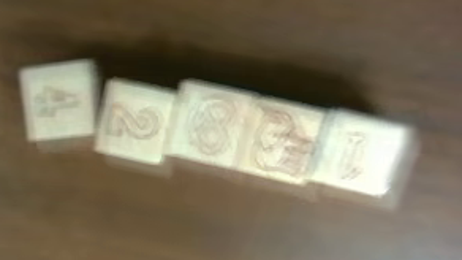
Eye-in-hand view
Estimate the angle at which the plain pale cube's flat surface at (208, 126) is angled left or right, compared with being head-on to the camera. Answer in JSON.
{"direction": "right", "degrees": 4}
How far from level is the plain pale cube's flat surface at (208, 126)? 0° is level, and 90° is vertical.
0°.
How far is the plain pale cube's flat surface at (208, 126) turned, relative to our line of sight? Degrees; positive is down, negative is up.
4
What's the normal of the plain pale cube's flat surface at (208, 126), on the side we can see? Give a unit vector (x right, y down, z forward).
(0.11, 0.08, -0.99)
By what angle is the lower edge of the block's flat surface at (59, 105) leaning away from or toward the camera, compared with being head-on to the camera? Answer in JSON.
{"direction": "away", "degrees": 2}
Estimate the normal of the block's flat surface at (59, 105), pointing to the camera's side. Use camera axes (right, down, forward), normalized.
(0.14, 0.08, -0.99)
